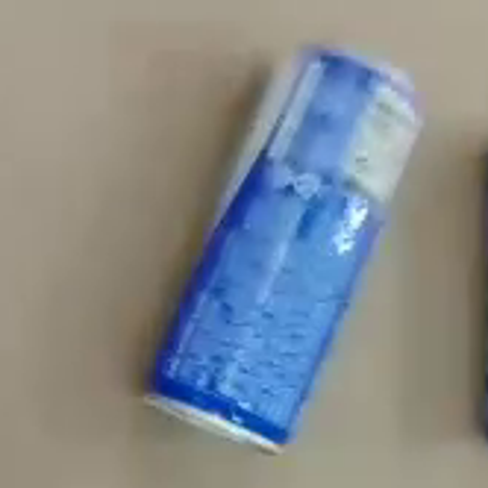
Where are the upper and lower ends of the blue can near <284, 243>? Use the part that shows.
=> <357, 55> and <213, 431>
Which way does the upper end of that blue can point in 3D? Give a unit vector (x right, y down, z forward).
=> (0.35, -0.91, 0.22)
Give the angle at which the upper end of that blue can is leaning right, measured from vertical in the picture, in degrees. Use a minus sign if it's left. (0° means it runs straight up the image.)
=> 21
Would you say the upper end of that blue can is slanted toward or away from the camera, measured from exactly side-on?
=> away
